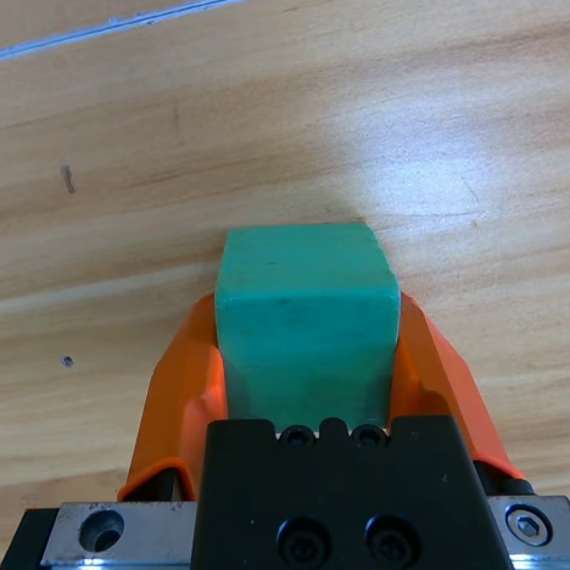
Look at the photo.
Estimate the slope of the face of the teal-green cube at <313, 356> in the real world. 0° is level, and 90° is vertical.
2 degrees
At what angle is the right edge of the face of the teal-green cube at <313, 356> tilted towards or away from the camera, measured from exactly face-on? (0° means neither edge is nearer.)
5 degrees away
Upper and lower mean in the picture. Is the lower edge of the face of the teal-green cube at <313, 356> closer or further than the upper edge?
Further
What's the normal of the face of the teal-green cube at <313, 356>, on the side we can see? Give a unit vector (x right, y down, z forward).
[0.02, 0.49, -0.87]
